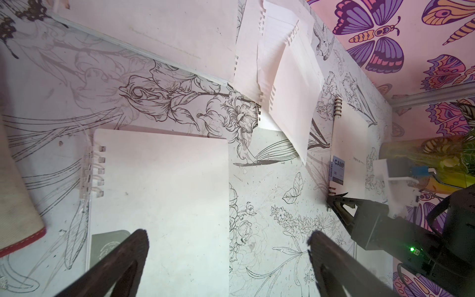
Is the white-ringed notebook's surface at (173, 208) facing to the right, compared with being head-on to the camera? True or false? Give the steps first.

Normal (right, down, forward): x=0.58, y=-0.08, z=-0.81
Result: true

